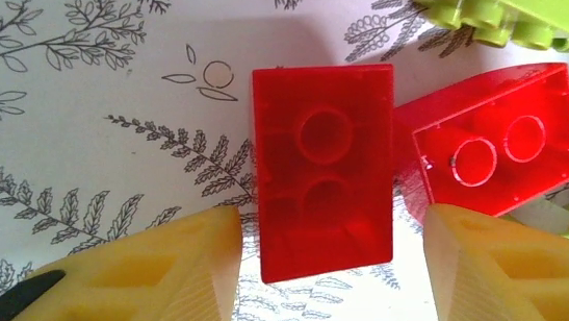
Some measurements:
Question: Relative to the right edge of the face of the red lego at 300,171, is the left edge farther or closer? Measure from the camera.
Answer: Closer.

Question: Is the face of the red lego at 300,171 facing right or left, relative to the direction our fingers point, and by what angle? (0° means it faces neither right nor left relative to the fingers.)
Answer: Right by 14 degrees.

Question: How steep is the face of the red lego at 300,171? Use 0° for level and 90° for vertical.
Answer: 3 degrees.

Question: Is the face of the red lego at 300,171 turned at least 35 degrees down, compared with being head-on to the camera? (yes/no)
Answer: No.

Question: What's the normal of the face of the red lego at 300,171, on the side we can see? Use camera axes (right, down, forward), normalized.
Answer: [0.12, 0.32, -0.94]

